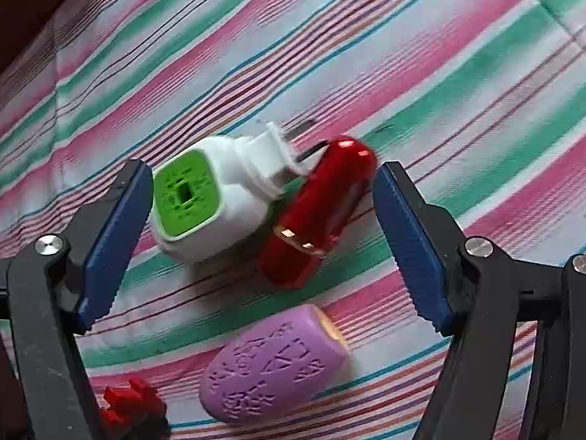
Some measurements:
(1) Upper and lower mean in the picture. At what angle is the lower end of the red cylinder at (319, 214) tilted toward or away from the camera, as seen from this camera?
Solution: Away from the camera by 4°.
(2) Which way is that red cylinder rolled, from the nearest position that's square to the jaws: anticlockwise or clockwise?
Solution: Clockwise.
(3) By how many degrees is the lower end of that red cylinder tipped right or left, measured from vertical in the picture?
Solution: Left by 32°.
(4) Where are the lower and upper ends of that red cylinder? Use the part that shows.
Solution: (273, 284) and (361, 142)
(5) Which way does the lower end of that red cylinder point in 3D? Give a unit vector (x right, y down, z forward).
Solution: x=-0.52, y=0.85, z=0.11
